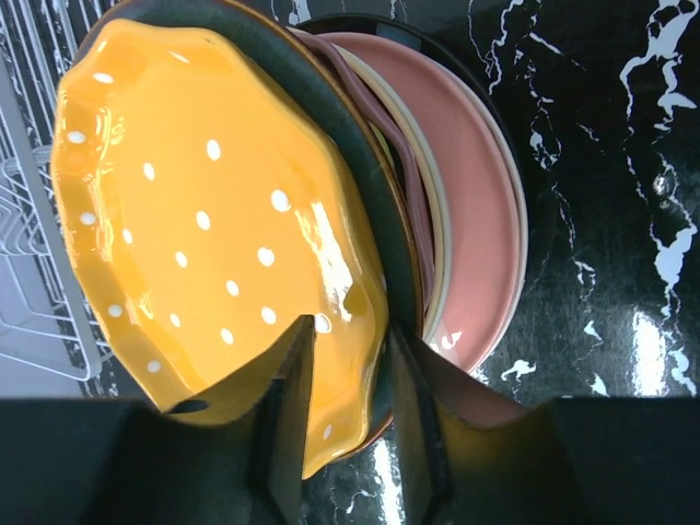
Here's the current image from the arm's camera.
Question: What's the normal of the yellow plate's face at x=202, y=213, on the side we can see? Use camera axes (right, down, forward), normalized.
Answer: x=-0.57, y=0.37, z=-0.74

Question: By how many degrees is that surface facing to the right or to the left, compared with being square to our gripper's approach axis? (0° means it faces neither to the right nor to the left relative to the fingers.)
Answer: left by 36°

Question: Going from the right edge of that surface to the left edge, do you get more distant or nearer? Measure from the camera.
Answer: more distant

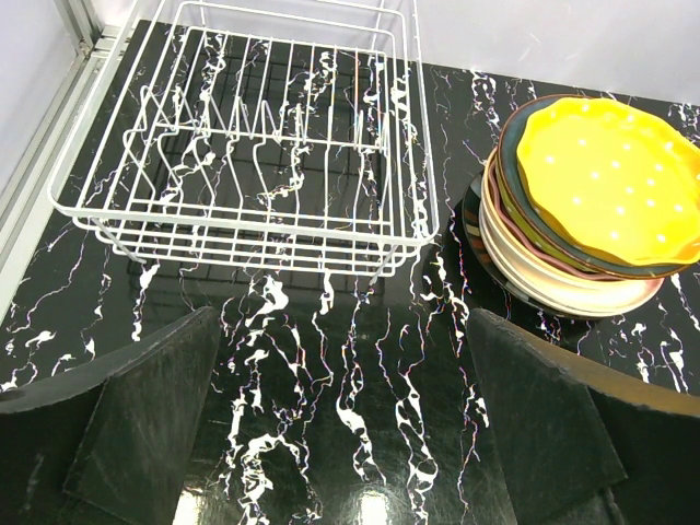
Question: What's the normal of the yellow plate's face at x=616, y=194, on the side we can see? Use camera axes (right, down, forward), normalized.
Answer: x=0.10, y=-0.47, z=-0.88

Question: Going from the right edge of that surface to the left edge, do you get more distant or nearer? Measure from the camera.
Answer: nearer

